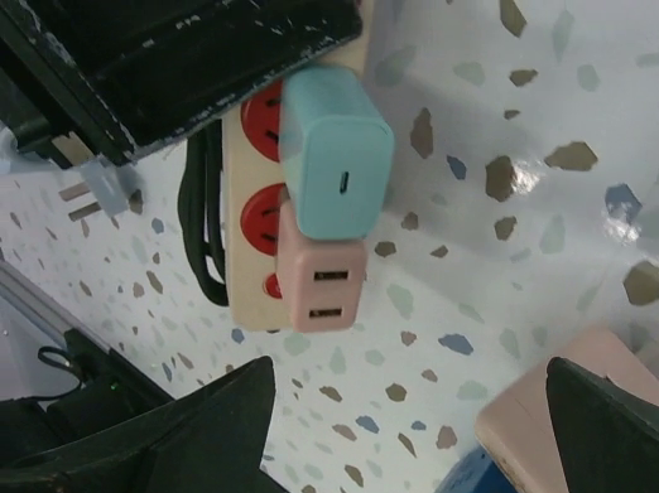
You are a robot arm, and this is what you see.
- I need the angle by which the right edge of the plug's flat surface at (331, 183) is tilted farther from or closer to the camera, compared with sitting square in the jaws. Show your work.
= Normal (right, down, forward): x=0.18, y=0.57, z=-0.80
Line between the fingertips: x=0.99, y=-0.01, z=-0.17
Result: 18° farther
